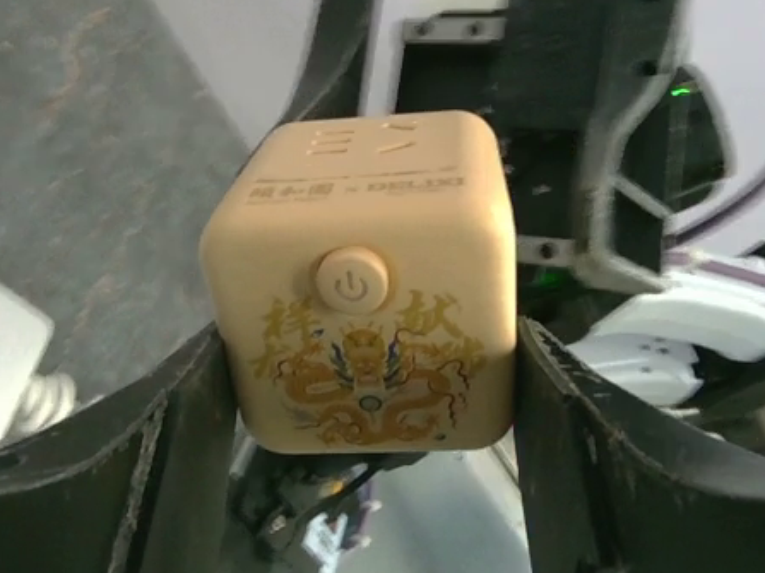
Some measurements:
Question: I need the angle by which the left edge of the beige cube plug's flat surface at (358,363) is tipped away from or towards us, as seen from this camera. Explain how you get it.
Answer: Normal (right, down, forward): [-0.08, 0.48, -0.87]
Result: Away from us by 8 degrees

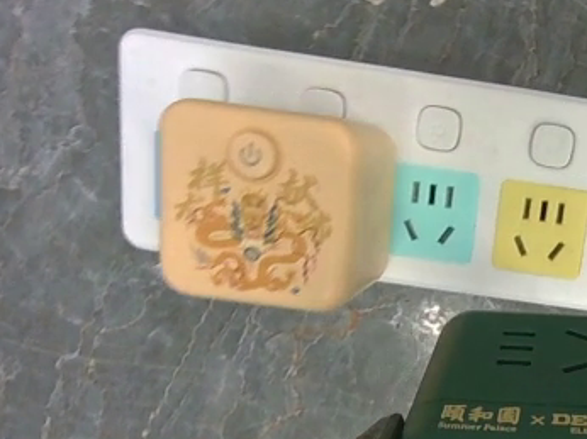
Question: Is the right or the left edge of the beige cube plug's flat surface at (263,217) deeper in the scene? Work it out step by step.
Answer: Normal (right, down, forward): [-0.32, 0.11, -0.94]
Result: The left edge

